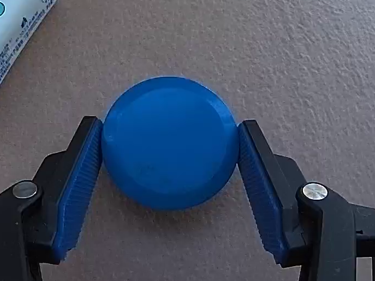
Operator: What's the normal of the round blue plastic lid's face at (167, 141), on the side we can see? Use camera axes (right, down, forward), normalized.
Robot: x=0.12, y=-0.15, z=-0.98
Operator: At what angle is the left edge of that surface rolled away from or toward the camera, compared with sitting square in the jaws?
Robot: Toward by 3 degrees.
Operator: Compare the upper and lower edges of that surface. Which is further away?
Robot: Upper.
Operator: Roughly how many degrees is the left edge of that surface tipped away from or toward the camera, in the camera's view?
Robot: Toward by 4 degrees.
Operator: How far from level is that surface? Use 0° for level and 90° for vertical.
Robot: 5 degrees.
